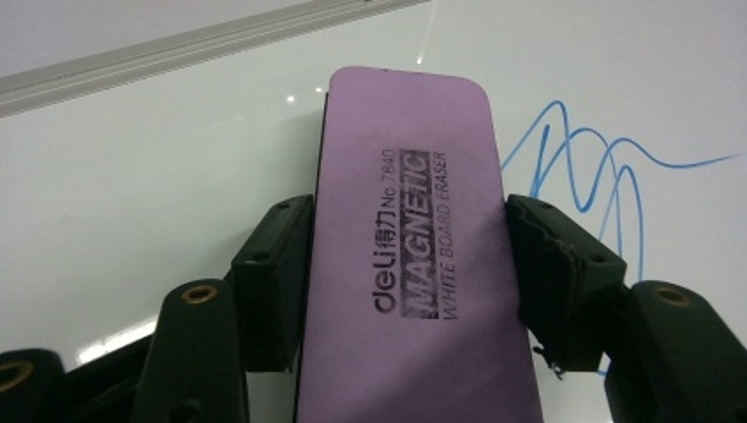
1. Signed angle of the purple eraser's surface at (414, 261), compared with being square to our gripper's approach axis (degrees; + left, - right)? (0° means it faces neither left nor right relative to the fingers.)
-7
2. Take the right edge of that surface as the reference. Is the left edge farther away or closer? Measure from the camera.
Closer.
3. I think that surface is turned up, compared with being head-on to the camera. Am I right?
Yes.
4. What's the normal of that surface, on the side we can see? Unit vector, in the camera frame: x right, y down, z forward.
x=0.09, y=-0.43, z=-0.90
